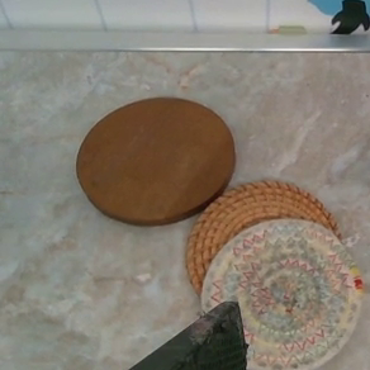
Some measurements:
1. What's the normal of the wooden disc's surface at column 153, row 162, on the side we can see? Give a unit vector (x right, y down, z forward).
[-0.14, -0.50, -0.86]
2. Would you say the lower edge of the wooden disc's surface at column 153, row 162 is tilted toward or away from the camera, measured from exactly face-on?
Toward
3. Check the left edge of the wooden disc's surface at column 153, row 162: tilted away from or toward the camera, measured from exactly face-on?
Away
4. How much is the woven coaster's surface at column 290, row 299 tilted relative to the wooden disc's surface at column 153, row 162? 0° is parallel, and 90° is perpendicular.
2 degrees
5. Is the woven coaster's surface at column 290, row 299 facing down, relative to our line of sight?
No
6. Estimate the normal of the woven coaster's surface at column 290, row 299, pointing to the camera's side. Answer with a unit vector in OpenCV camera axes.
[-0.16, -0.52, -0.84]
